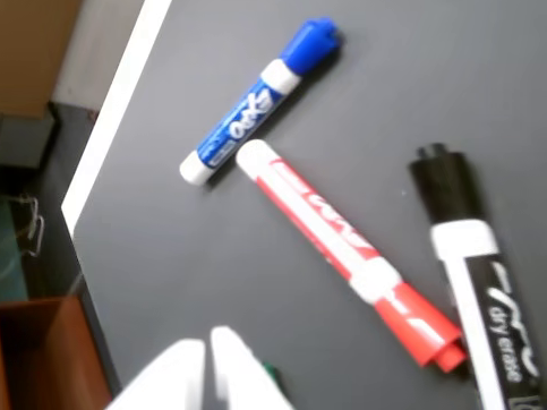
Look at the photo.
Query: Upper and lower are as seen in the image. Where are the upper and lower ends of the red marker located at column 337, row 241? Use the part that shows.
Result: column 244, row 145 and column 456, row 365
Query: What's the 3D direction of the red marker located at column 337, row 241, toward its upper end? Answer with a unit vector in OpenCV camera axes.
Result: [-0.56, -0.64, 0.53]
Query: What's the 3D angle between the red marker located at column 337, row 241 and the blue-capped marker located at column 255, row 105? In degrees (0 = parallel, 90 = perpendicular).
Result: 73°
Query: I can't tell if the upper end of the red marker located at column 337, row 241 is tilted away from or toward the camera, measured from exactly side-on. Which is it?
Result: Away from the camera
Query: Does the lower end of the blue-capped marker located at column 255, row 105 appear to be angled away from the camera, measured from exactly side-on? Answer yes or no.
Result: Yes
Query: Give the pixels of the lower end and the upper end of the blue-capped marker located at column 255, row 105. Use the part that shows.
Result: column 186, row 180 and column 332, row 21
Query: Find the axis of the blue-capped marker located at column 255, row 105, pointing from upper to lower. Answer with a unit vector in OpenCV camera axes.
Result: [-0.65, 0.55, 0.53]
